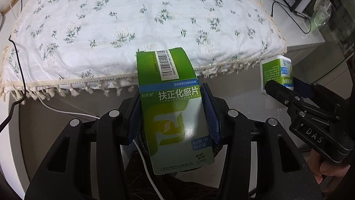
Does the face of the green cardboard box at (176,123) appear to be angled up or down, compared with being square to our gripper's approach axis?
Up.

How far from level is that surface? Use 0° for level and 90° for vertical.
6 degrees.

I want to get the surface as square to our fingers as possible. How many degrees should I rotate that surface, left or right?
Turn it 7 degrees left.

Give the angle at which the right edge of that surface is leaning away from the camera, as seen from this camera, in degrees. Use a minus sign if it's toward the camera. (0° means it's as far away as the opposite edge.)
7

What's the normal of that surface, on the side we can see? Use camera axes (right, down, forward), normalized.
x=0.13, y=-0.16, z=-0.98

